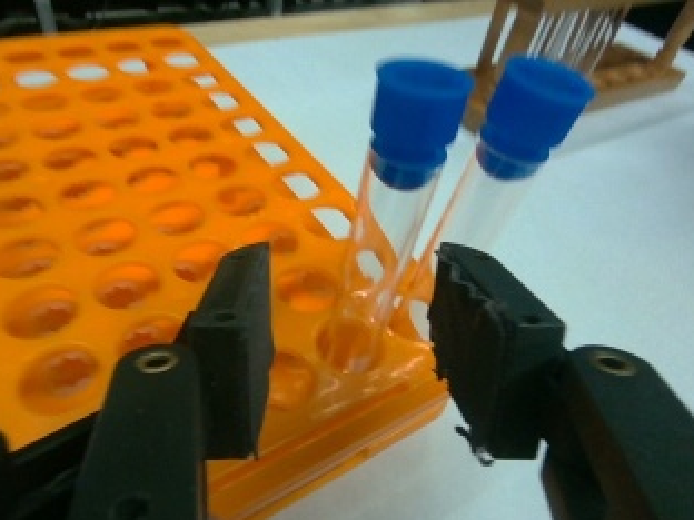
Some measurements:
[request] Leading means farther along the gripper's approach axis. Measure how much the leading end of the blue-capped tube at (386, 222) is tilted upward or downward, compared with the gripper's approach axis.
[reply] 59 deg downward
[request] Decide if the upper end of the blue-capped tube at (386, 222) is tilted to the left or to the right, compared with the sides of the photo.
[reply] to the right
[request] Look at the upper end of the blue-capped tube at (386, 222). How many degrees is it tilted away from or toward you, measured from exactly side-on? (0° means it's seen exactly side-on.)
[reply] 47 deg toward me
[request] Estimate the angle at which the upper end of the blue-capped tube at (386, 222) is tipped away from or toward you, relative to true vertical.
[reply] 3 deg toward me
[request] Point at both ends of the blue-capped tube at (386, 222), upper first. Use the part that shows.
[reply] (431, 61) and (345, 371)
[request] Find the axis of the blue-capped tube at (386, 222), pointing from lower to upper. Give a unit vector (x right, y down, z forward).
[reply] x=0.14, y=-0.67, z=-0.73
